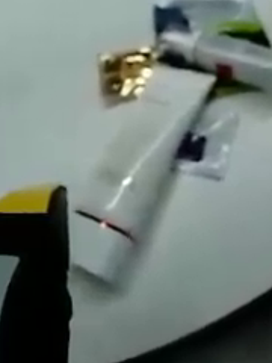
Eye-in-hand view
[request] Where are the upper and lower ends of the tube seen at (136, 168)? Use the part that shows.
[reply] (189, 64) and (87, 271)
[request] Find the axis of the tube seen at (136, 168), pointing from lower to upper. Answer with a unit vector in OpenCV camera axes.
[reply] [0.41, -0.83, 0.39]
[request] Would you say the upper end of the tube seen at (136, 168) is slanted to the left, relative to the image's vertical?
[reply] Nope.
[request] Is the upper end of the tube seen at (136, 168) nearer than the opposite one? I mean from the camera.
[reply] Nope.
